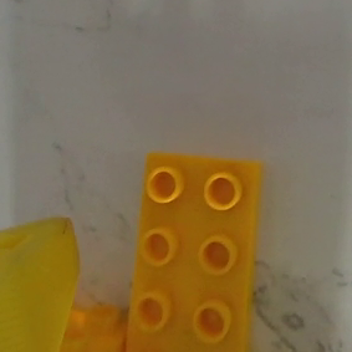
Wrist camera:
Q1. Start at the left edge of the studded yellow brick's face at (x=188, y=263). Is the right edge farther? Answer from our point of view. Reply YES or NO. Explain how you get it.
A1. Normal (right, down, forward): x=-0.26, y=0.04, z=-0.96
Result: NO

